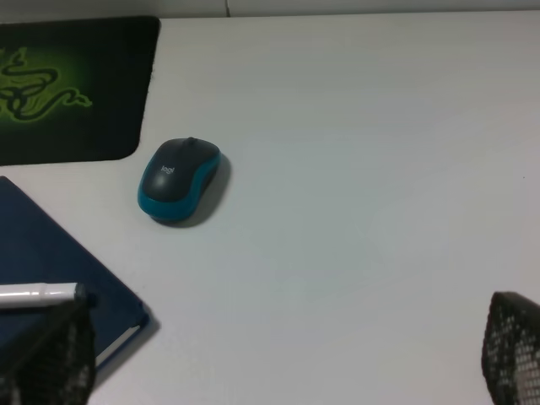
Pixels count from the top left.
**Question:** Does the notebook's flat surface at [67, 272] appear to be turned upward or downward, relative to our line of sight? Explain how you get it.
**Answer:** Normal (right, down, forward): x=-0.04, y=-0.64, z=-0.77
Result: Upward.

